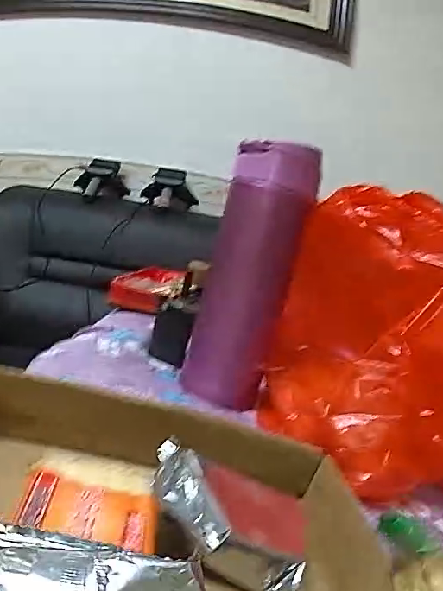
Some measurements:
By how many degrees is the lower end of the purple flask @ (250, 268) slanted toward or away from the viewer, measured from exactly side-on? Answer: Toward the viewer by 4°.
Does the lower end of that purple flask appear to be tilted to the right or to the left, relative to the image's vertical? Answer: To the left.
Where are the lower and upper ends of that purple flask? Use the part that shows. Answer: (211, 402) and (283, 136)
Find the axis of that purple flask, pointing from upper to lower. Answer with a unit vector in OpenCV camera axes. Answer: [-0.28, 0.96, 0.00]
